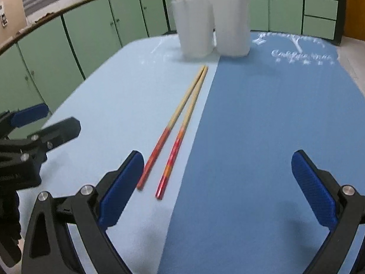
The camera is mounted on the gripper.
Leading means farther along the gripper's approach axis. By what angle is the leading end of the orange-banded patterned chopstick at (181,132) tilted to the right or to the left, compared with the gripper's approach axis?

9° to the right

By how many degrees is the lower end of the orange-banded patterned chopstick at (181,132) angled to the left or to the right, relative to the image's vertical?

20° to the left

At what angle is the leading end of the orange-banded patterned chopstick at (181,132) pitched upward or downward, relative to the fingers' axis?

24° upward

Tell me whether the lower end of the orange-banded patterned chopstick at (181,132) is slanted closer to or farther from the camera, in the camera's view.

closer to the camera

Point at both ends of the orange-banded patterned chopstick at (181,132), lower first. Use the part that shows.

(158,199) and (206,66)

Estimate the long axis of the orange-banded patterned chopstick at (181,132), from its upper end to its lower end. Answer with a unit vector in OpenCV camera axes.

(-0.27, 0.76, -0.60)

